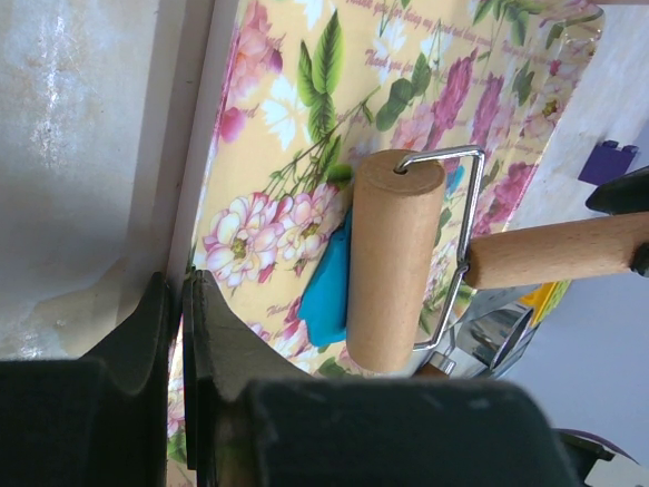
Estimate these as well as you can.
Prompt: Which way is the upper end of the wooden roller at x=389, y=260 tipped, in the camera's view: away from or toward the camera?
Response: Toward.

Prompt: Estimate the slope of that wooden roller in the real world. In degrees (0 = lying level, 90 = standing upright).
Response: 2 deg.

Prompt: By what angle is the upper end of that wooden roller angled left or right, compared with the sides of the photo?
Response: Right by 8 deg.

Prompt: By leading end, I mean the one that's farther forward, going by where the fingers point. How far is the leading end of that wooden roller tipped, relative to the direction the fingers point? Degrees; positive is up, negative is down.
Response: 75

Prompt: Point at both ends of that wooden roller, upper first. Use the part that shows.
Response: x=404, y=150 and x=374, y=370

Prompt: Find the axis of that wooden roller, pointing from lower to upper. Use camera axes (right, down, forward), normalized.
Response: [0.03, -0.79, -0.62]

